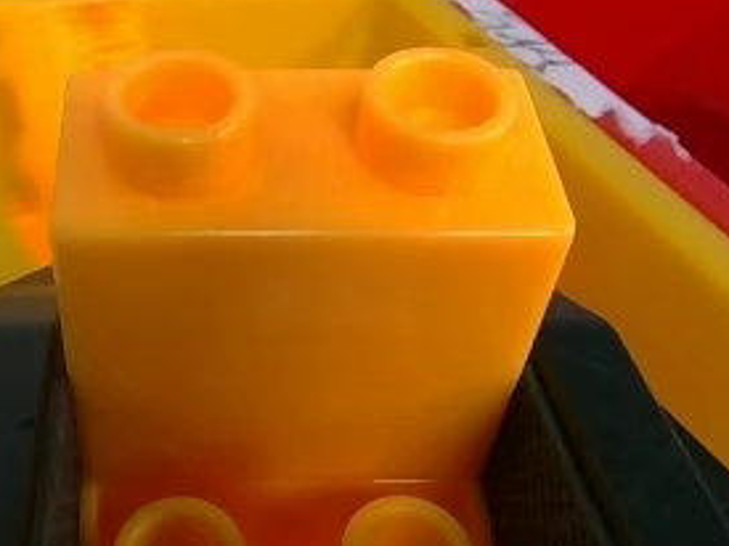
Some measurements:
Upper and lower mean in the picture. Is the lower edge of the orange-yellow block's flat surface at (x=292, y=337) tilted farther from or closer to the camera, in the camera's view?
Farther.
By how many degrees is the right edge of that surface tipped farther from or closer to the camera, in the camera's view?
5° farther.
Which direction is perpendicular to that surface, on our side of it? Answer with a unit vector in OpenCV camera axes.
(0.12, 0.61, -0.78)
